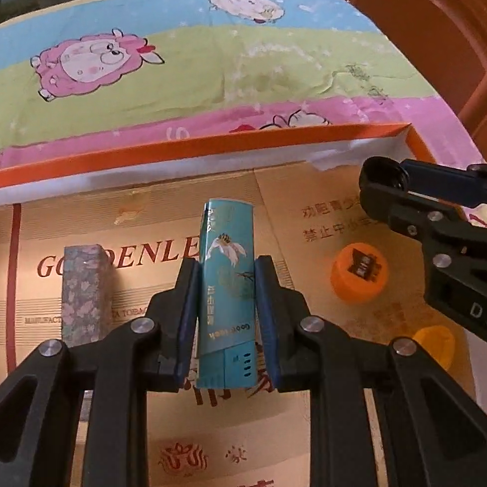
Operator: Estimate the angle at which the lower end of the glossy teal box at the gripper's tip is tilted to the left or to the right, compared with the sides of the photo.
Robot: to the left by 1°
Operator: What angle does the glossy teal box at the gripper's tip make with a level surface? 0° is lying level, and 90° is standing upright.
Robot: 3°
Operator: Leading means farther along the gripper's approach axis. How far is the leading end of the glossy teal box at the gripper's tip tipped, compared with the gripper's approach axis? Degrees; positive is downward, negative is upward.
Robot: -38
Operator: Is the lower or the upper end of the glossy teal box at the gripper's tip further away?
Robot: the upper end
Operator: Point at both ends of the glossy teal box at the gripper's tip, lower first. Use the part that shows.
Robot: (225, 388) and (230, 199)
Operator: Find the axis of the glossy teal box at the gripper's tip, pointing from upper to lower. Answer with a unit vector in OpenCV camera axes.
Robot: (0.00, 0.89, -0.45)
